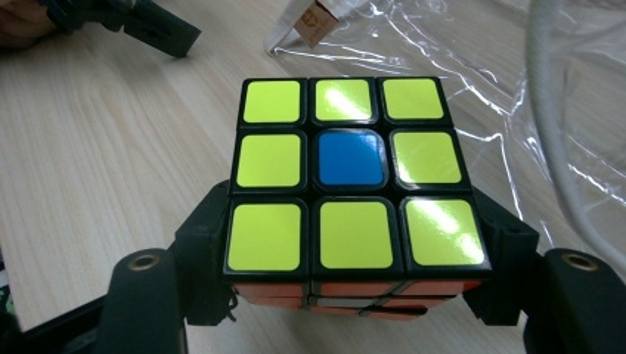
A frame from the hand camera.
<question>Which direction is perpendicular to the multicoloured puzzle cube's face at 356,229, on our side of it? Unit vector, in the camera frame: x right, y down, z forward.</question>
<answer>[-0.02, -0.48, -0.88]</answer>
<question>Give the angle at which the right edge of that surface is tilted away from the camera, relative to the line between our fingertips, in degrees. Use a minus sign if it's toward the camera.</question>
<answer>-2</answer>
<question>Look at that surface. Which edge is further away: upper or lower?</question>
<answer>the upper edge</answer>
